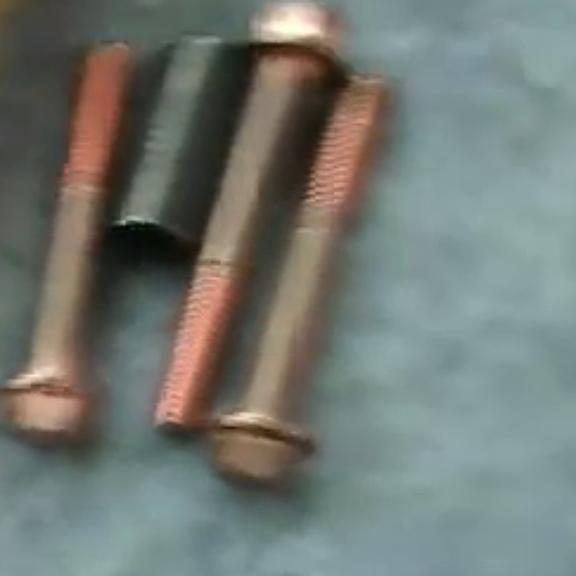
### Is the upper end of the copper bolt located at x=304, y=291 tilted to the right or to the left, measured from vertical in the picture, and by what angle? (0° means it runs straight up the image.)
16 degrees to the right.

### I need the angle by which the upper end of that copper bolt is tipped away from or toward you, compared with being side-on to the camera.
24 degrees away from me.

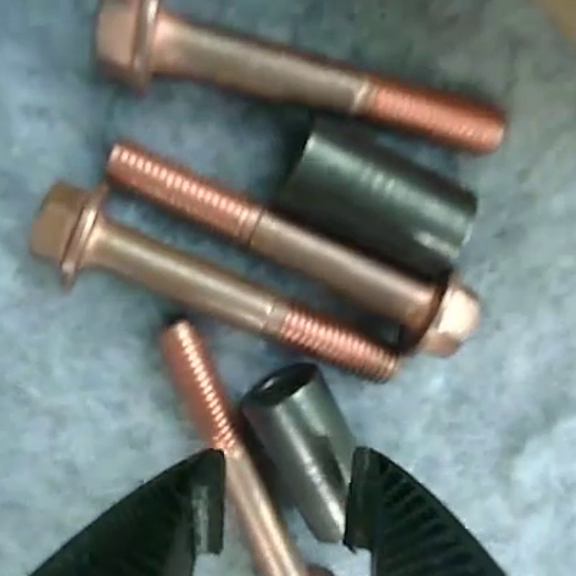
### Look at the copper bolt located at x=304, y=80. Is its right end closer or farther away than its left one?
Farther away.

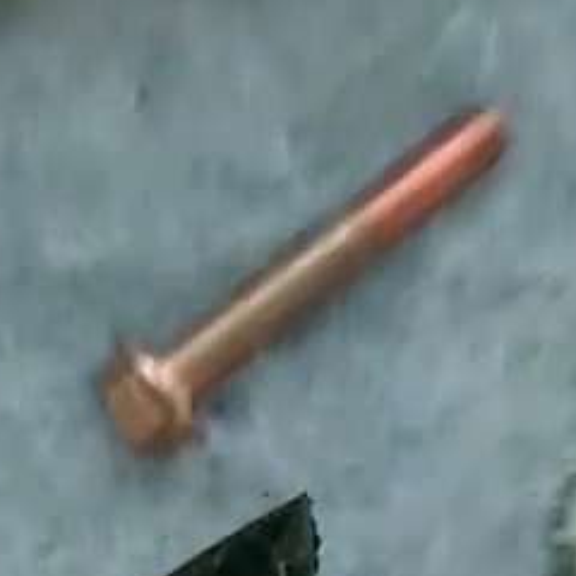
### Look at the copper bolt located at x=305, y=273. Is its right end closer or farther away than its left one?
Farther away.

